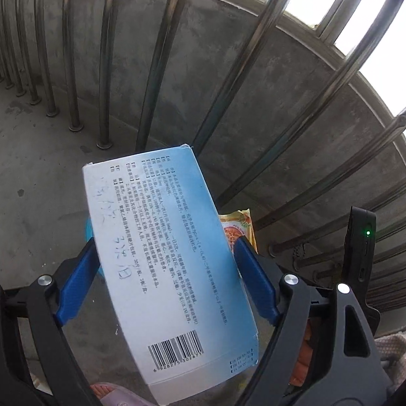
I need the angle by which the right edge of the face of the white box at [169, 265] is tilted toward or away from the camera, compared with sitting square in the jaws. Away from the camera by 10 degrees.
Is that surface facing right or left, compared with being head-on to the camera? Right.
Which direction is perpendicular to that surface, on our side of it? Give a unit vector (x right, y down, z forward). [0.33, -0.44, -0.84]
